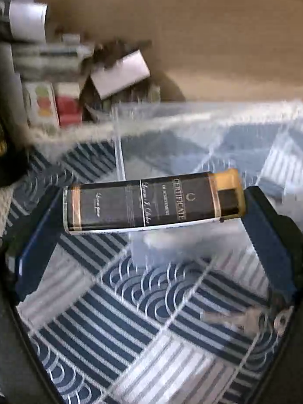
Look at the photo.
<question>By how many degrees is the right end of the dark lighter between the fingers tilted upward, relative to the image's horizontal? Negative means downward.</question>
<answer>7</answer>
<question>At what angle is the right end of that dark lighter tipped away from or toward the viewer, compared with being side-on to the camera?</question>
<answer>3 degrees away</answer>
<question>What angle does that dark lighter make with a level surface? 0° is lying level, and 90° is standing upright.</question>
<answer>6 degrees</answer>
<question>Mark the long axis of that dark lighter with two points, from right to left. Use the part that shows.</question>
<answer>[244, 189] and [61, 212]</answer>
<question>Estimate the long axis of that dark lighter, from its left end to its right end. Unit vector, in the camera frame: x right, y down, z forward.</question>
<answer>x=0.99, y=-0.13, z=0.04</answer>
